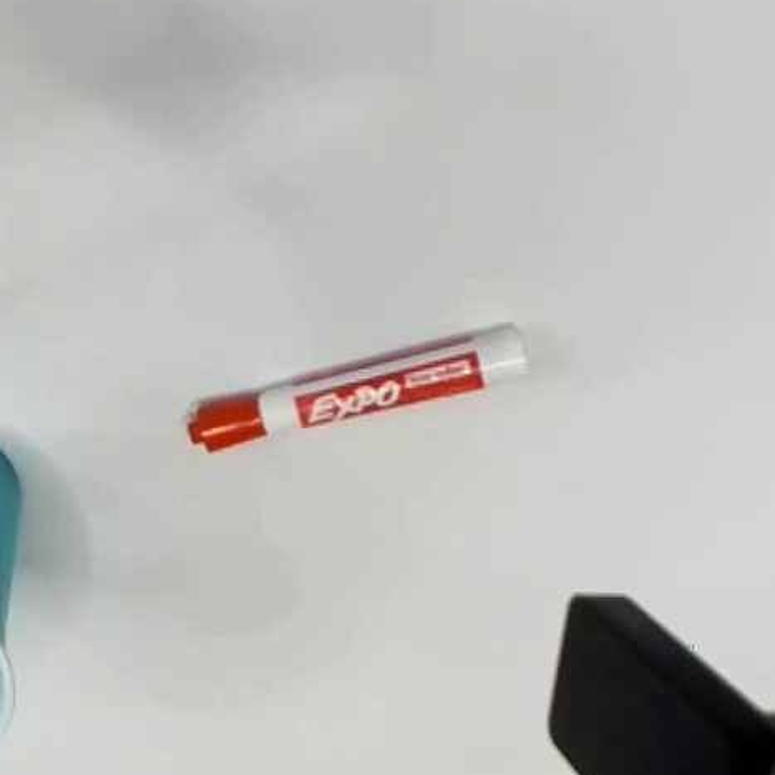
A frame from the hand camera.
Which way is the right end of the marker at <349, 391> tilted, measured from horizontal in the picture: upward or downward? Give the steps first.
Ends: right <524, 346>; left <188, 432>
Result: up

